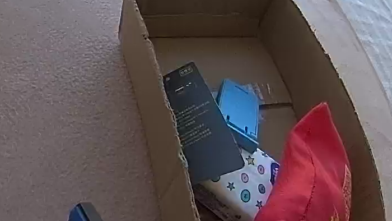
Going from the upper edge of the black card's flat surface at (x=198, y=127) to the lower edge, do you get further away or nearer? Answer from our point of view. Nearer
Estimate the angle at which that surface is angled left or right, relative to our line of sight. 19° left
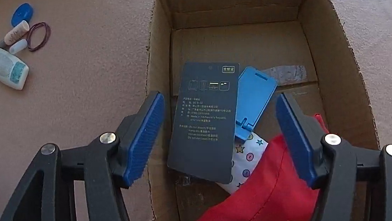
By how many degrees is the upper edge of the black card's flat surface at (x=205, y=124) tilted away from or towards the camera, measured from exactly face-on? 12° away
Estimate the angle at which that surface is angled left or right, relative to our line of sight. 10° left
